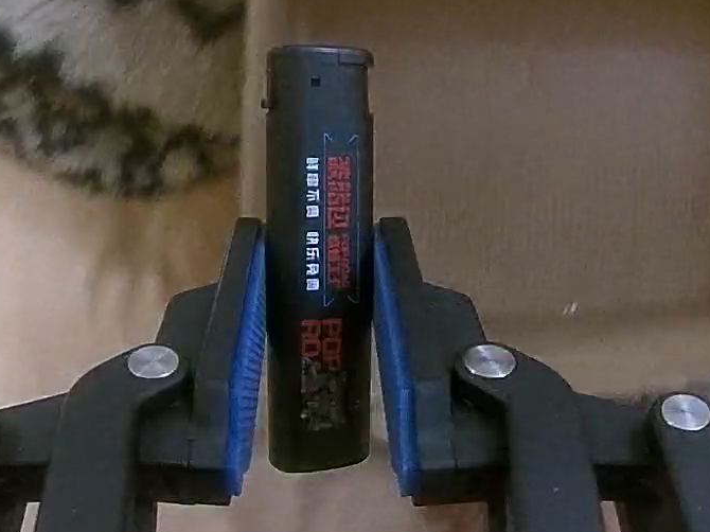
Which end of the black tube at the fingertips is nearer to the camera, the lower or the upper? Upper
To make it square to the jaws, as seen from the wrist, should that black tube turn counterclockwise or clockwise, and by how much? Turn it 1° counterclockwise
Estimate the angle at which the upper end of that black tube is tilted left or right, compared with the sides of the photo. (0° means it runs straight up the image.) 1° right
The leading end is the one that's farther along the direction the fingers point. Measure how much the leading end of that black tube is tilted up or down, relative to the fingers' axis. 68° up
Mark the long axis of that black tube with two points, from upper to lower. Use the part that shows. (x=323, y=47) and (x=315, y=472)
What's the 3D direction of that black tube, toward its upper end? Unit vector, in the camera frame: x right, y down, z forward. (0.02, -0.98, -0.19)
